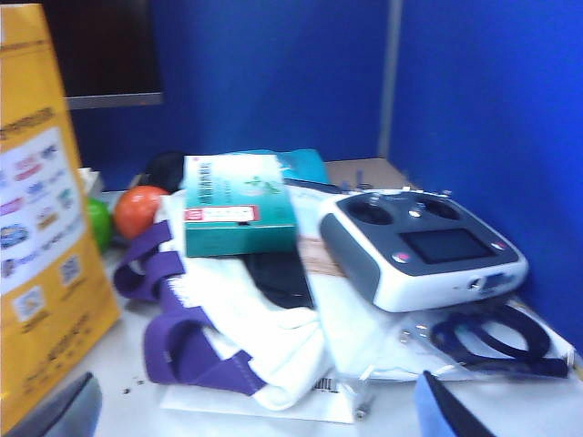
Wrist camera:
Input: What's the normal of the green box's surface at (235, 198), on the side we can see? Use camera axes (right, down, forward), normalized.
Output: x=0.10, y=-0.81, z=-0.58
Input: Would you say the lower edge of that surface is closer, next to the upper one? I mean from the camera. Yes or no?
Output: yes
